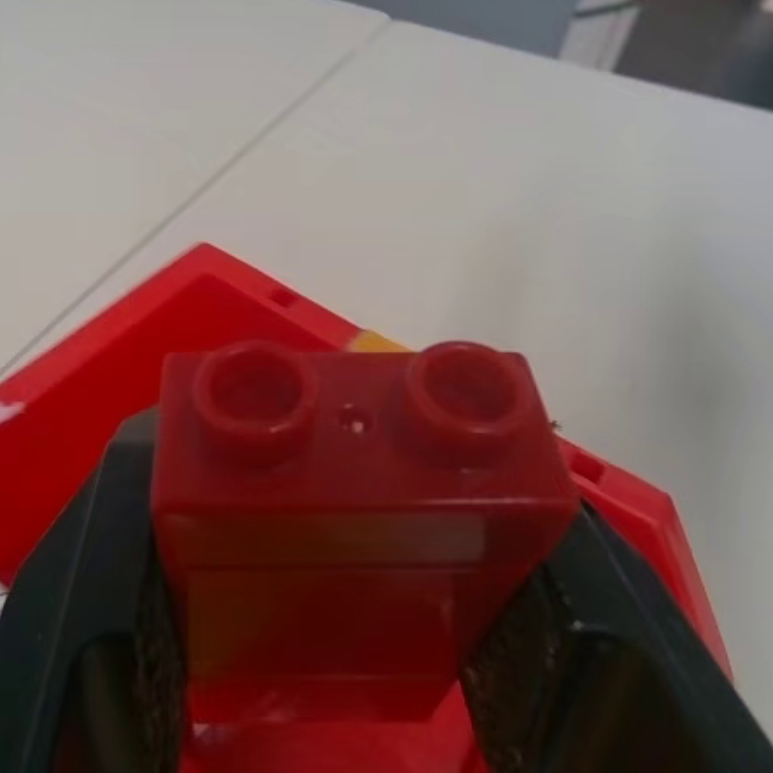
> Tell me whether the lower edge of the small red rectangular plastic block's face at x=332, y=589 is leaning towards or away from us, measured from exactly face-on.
Away
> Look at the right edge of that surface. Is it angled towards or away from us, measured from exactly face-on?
Away
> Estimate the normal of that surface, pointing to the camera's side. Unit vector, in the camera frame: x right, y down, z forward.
(0.17, 0.65, -0.74)
